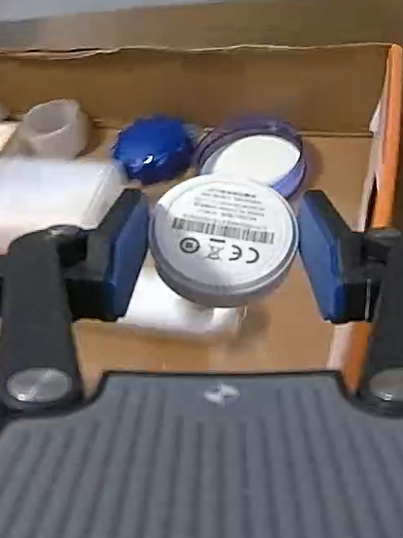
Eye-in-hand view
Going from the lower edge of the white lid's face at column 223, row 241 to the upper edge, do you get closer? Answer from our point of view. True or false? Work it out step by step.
Normal (right, down, forward): x=0.01, y=-0.51, z=-0.86
Result: False.
